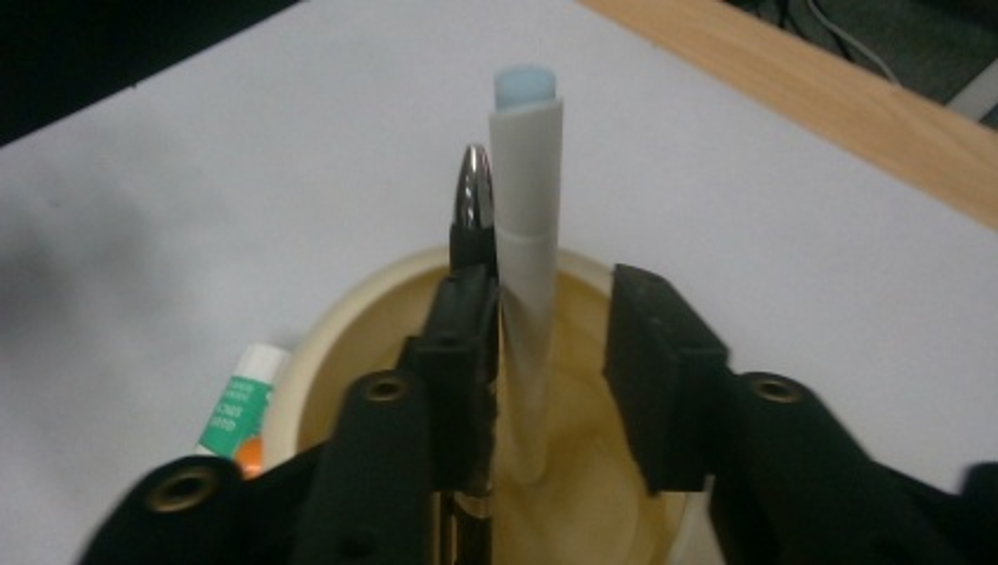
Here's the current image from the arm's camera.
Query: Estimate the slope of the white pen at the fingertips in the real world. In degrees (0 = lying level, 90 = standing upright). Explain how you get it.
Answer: Ends: upper (521, 66); lower (531, 483)
Axis, lower to upper (right, down, forward): x=-0.06, y=-0.72, z=-0.69
Up: x=-0.04, y=-0.50, z=-0.86
Result: 74 degrees
